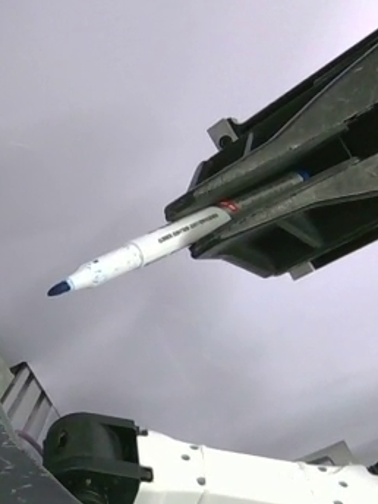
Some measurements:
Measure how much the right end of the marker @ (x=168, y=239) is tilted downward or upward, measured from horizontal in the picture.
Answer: Upward by 25°.
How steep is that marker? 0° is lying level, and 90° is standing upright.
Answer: 48°.
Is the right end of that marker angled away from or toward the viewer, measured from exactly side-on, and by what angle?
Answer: Away from the viewer by 41°.
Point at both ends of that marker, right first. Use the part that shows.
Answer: (x=306, y=173) and (x=48, y=296)
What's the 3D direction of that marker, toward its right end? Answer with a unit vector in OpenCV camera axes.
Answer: x=0.69, y=-0.34, z=0.64
